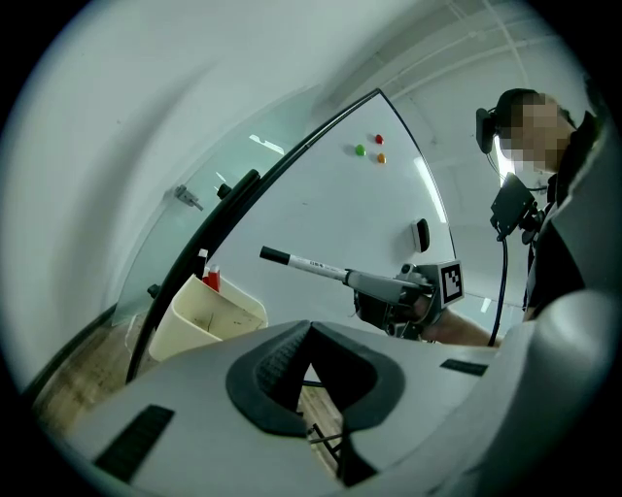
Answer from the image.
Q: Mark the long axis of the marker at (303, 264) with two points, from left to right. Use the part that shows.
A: (260, 251) and (347, 276)
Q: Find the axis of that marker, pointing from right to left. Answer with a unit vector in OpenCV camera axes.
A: (-0.95, -0.29, -0.10)
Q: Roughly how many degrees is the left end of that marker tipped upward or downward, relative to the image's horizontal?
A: 16 deg up
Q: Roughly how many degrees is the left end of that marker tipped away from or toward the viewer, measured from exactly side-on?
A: 5 deg toward
